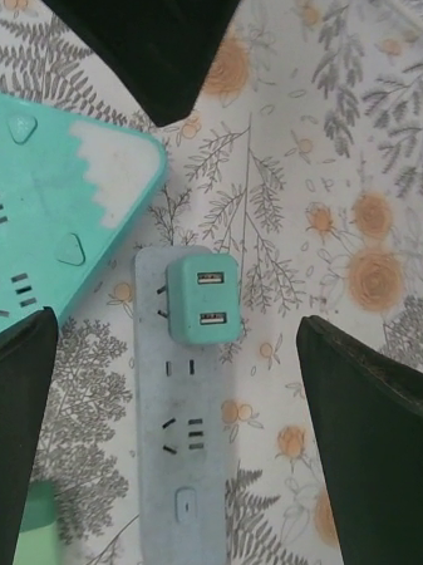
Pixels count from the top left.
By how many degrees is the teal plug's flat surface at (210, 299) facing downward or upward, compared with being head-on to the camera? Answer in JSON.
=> {"direction": "up", "degrees": 2}
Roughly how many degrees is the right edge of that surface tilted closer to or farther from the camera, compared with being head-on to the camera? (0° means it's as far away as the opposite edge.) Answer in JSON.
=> {"direction": "farther", "degrees": 16}
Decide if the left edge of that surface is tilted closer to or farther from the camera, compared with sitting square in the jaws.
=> Closer.
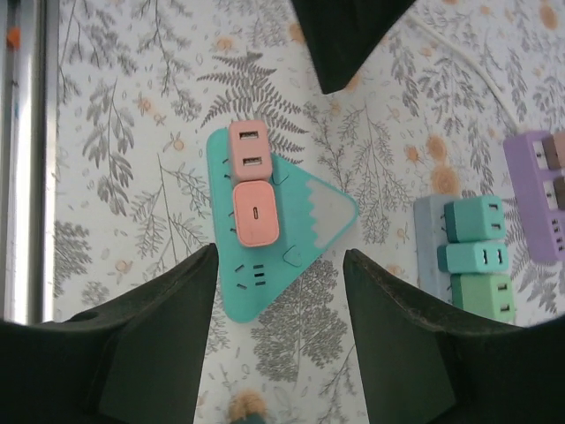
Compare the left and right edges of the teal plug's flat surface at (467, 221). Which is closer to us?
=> Right.
